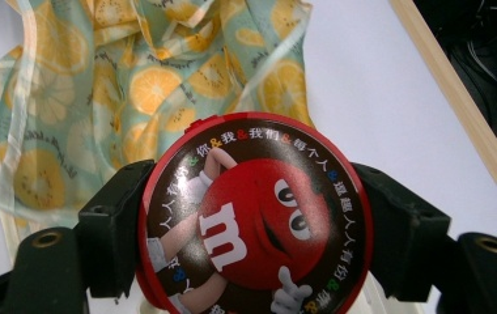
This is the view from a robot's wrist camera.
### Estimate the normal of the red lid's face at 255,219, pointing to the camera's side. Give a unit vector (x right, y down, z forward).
x=0.14, y=-0.12, z=-0.98

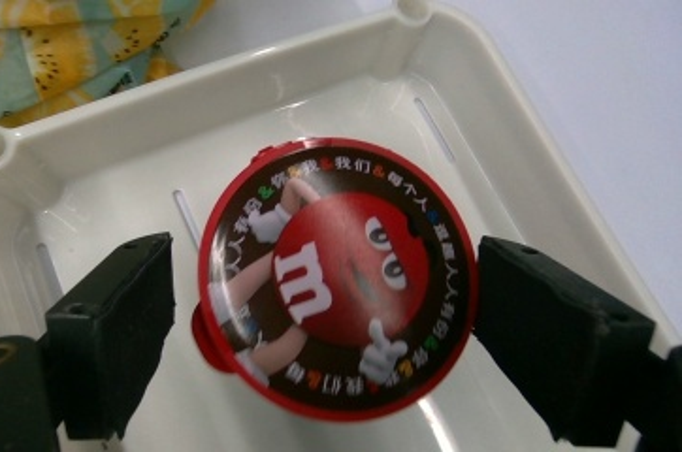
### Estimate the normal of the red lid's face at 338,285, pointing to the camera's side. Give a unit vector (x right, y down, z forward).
x=0.23, y=-0.22, z=-0.95

